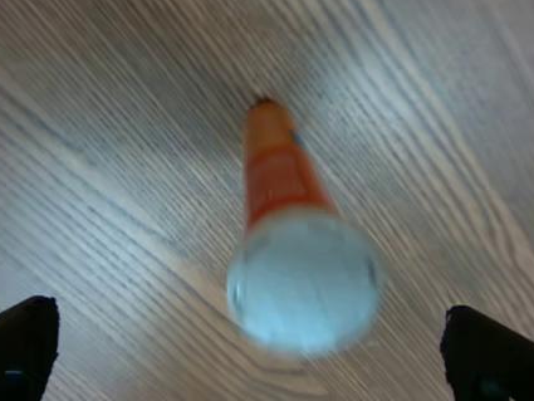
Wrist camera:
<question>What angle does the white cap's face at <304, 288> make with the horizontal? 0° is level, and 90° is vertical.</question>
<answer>6 degrees</answer>
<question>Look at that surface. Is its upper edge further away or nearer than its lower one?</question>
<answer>nearer</answer>
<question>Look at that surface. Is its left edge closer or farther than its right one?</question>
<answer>closer</answer>
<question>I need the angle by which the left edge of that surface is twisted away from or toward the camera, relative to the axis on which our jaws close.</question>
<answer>toward the camera by 3 degrees</answer>
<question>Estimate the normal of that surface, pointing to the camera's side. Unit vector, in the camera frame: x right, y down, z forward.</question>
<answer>x=0.10, y=0.33, z=-0.94</answer>
